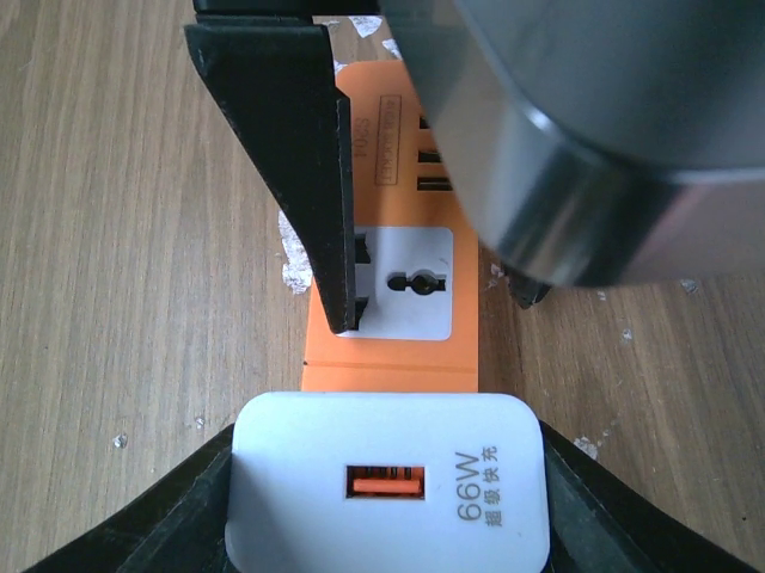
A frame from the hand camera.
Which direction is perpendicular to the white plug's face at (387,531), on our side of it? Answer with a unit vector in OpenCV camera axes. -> x=-0.05, y=-0.24, z=-0.97
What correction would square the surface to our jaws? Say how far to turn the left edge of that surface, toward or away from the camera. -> Turn it toward the camera by 2°
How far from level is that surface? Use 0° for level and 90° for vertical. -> 3°
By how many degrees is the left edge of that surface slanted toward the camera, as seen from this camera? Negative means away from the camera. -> -2
